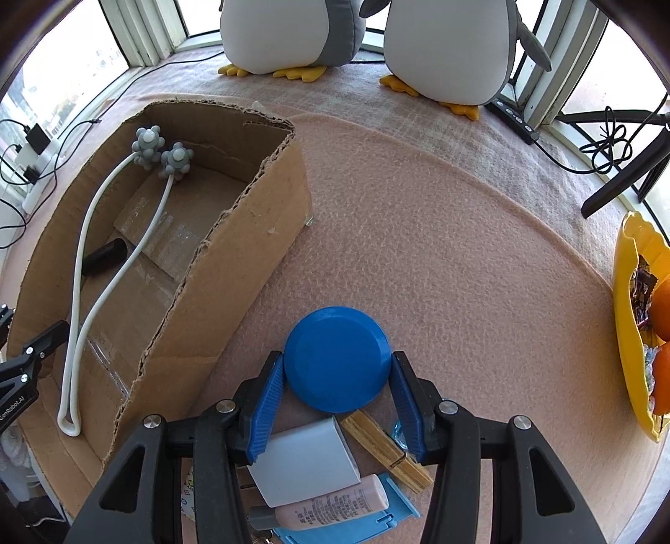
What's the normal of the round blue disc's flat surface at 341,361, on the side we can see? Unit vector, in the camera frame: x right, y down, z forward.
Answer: (-0.02, -0.21, -0.98)
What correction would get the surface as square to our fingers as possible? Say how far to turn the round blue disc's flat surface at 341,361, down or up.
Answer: Turn it 23° down
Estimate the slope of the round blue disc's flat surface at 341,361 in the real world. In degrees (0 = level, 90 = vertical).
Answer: 9°
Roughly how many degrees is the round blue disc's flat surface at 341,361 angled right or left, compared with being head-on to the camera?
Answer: 0°
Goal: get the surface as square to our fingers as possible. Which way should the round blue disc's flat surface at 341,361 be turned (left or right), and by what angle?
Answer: Turn it 1° right
